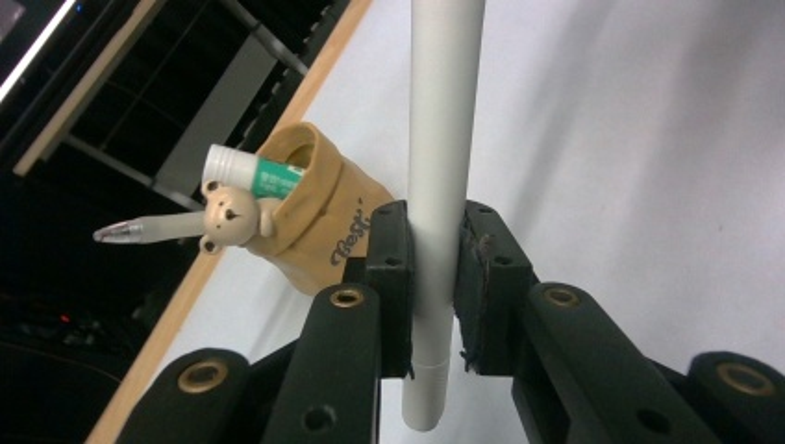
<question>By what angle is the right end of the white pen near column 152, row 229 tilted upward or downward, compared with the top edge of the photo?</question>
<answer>up by 8°</answer>
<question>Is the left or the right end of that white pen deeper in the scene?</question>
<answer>right</answer>
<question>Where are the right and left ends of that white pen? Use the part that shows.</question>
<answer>column 204, row 222 and column 93, row 237</answer>
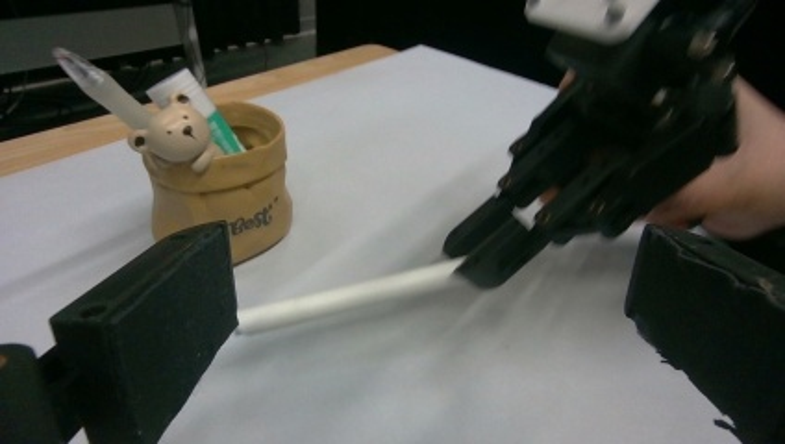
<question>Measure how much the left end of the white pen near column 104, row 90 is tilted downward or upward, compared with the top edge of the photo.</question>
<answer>up by 40°</answer>
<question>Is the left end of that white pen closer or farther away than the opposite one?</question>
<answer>closer</answer>
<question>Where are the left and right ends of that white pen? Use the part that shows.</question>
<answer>column 54, row 48 and column 147, row 126</answer>
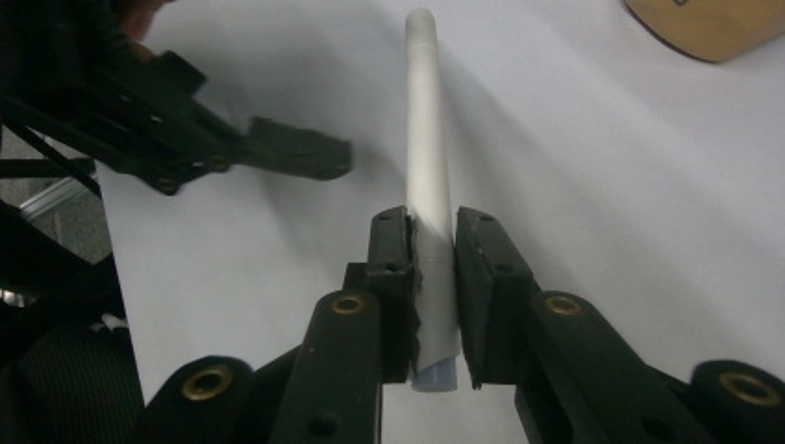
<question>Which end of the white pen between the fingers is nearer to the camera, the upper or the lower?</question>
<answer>lower</answer>
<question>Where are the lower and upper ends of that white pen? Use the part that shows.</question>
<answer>column 438, row 391 and column 420, row 9</answer>
